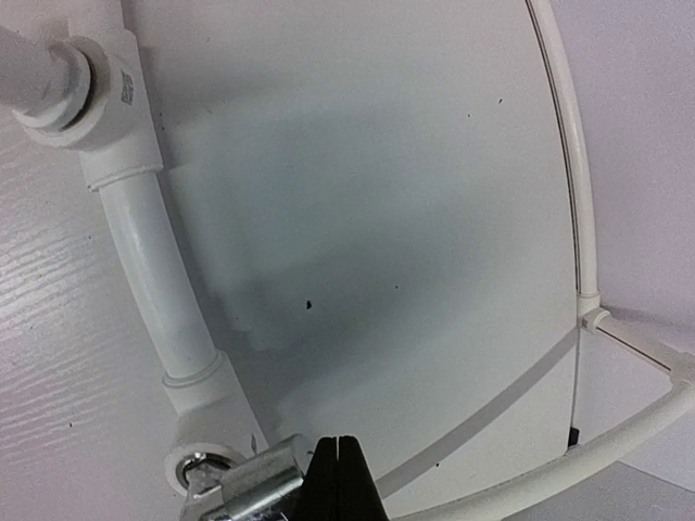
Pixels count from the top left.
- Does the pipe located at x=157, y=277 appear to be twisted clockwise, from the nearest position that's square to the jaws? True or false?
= false
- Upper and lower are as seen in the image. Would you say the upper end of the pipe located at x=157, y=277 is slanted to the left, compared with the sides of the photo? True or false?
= true
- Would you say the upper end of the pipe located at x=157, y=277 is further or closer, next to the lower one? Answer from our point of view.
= closer
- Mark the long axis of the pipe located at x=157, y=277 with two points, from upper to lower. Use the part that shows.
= x=126, y=178 and x=197, y=373
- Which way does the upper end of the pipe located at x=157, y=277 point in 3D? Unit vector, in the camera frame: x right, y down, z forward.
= (-0.24, -0.93, -0.26)
